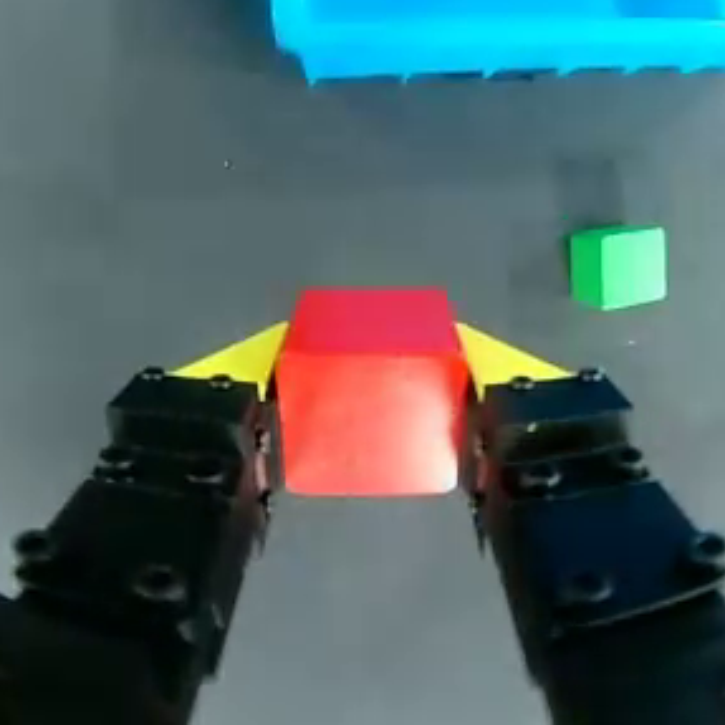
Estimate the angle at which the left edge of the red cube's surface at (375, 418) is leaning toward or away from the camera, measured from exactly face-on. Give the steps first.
Normal (right, down, forward): (0.01, 0.30, -0.96)
Result: Toward the camera by 2 degrees
